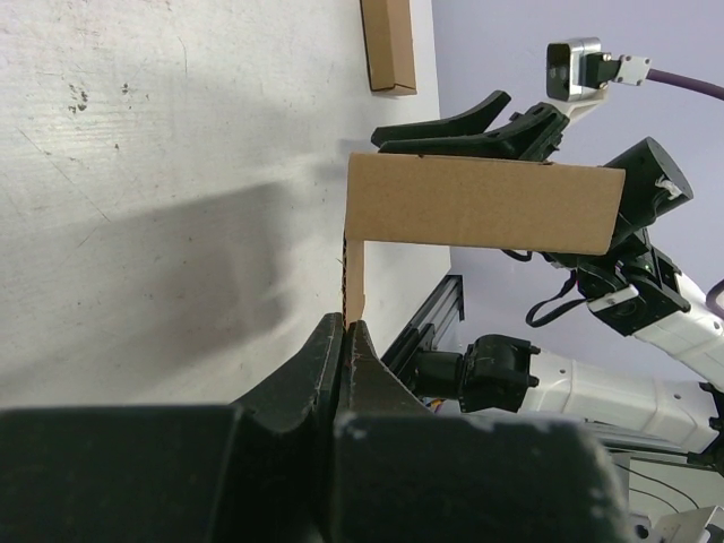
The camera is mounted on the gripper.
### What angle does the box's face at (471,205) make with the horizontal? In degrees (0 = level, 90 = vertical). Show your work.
Normal (right, down, forward): [-0.14, 0.19, -0.97]
Up: [0.91, 0.01, -0.41]
Result: 74 degrees

